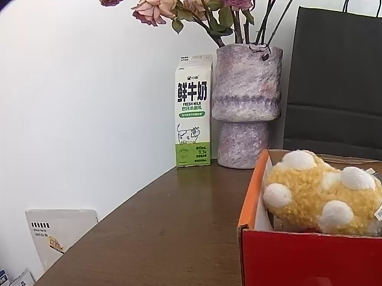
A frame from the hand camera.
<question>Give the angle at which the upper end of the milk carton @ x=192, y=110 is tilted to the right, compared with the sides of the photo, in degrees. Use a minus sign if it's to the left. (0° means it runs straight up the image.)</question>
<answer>-1</answer>
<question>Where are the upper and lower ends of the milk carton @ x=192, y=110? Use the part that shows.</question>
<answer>x=193, y=55 and x=195, y=166</answer>
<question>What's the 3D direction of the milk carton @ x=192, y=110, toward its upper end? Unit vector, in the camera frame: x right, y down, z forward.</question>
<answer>[-0.08, -0.99, -0.13]</answer>
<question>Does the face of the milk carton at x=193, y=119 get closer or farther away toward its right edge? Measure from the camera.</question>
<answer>closer</answer>
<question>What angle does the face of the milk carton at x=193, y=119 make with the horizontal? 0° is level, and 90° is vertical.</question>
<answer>89 deg</answer>
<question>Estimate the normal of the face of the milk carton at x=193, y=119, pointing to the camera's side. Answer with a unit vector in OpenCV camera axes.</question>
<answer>[-0.15, 0.14, -0.98]</answer>
